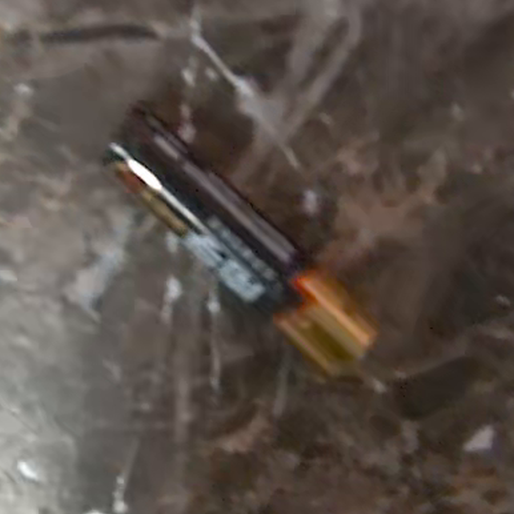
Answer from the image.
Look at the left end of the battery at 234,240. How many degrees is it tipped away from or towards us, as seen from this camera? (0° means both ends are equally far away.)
5 deg towards
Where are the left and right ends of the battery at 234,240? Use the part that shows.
116,127 and 360,361
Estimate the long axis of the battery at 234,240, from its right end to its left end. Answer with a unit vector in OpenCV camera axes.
[-0.73, -0.67, -0.12]
